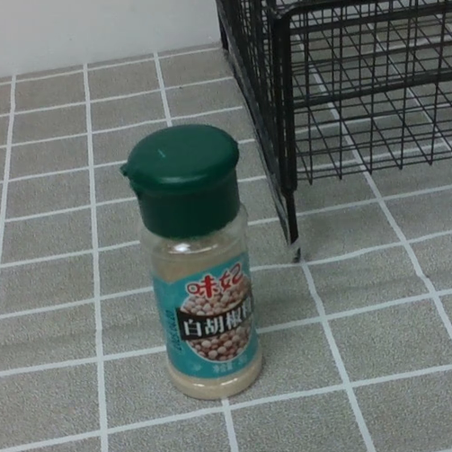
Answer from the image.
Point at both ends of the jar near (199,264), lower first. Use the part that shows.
(223,397) and (174,126)
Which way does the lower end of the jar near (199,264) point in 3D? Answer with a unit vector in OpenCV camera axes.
(0.12, 0.82, 0.56)
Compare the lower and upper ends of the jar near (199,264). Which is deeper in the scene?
lower
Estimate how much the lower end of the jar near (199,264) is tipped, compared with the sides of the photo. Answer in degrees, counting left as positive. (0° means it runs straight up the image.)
-10
